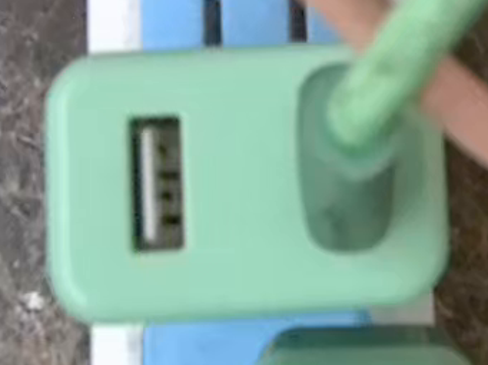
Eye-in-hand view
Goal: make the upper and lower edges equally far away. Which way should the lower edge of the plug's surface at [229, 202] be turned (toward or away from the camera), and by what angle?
Turn it away from the camera by 1 degree

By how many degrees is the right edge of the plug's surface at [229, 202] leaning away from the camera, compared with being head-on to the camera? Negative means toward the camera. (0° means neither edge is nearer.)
-7

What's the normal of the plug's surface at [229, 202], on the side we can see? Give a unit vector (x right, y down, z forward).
[-0.10, -0.03, -0.99]

